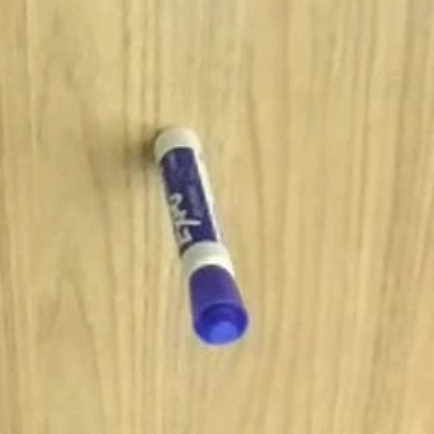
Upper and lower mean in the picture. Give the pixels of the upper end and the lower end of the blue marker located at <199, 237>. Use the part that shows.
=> <171, 129> and <227, 345>
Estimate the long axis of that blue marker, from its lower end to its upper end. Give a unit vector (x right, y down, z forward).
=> x=-0.17, y=-0.62, z=0.77
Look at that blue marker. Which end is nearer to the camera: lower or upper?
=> lower
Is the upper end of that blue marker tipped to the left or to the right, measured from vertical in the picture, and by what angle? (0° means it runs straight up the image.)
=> left by 14°
